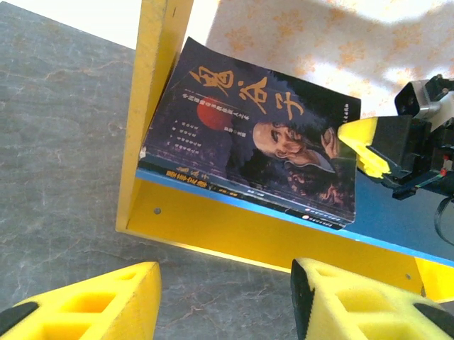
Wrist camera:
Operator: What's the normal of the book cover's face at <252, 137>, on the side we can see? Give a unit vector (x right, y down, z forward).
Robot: [0.31, -0.40, -0.87]
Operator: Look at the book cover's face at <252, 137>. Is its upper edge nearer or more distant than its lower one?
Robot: more distant
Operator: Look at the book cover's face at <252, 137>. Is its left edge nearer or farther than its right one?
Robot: nearer
